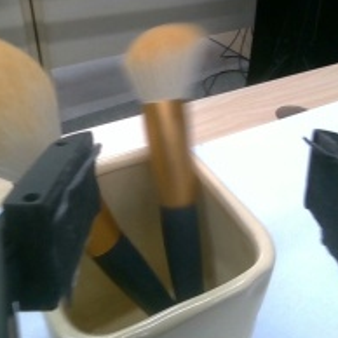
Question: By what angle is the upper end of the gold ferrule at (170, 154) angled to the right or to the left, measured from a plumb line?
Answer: to the left by 9 deg

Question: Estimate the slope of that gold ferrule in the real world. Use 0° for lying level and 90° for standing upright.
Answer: 58 deg

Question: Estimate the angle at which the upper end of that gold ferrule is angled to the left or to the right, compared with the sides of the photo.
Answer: to the left by 8 deg

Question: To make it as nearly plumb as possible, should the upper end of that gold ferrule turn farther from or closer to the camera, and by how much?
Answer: turn it closer to the camera by 31 deg

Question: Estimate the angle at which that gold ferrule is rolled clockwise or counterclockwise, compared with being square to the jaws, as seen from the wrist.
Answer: counterclockwise by 8 deg

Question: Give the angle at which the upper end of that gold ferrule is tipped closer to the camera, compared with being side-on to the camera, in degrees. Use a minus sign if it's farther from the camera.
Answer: 5

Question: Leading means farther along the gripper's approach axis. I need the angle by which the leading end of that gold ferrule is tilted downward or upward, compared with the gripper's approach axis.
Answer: upward by 74 deg

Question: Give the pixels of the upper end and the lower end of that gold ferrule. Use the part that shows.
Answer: (163, 101) and (178, 207)

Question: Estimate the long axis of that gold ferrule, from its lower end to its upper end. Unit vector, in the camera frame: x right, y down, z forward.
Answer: (-0.14, -0.98, -0.12)

